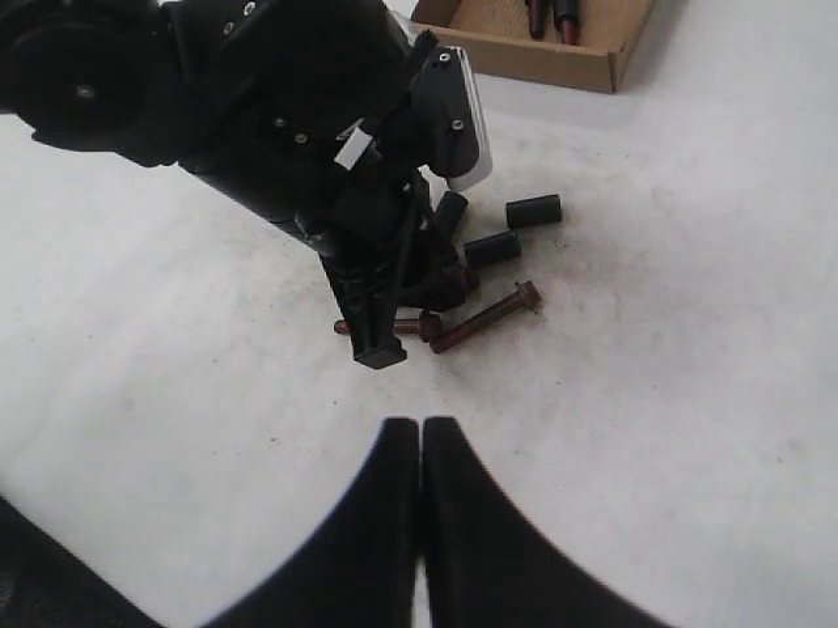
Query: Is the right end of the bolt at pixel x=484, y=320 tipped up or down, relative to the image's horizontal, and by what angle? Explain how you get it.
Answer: Ends: right x=536, y=290; left x=432, y=350
Result: 30 degrees up.
